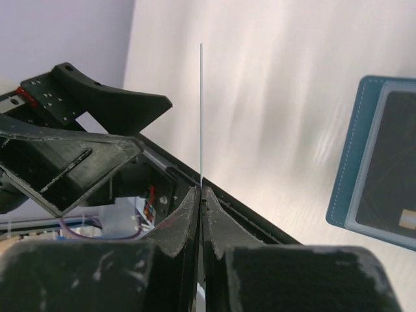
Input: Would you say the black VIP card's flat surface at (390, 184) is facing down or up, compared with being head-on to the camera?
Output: Down.
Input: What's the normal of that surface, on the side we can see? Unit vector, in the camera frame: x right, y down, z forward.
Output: (-0.40, 0.10, -0.91)
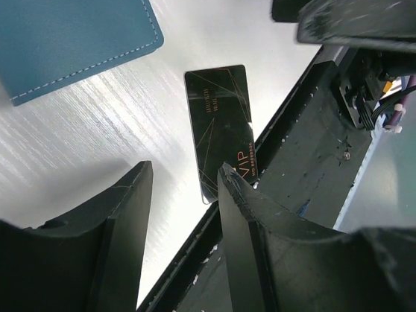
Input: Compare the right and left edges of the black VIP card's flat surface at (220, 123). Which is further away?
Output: Right.
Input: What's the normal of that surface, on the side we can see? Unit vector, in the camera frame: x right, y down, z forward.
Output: (0.66, 0.11, -0.75)
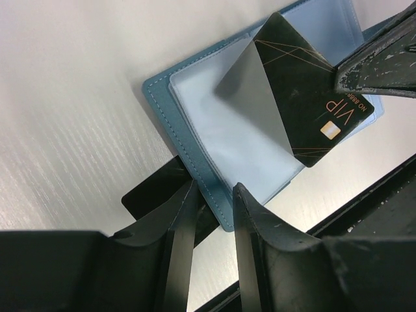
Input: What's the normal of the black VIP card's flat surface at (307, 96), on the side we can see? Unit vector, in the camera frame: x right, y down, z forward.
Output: (-0.05, 0.39, -0.92)
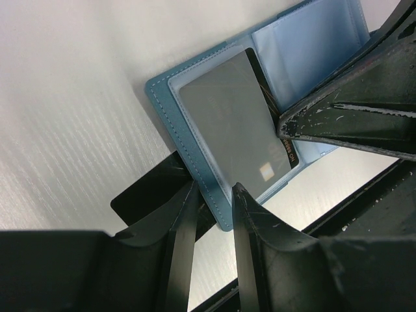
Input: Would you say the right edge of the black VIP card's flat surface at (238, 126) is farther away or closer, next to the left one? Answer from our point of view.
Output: Farther away.
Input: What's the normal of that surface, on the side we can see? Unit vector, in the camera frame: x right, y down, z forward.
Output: (0.44, 0.11, -0.89)
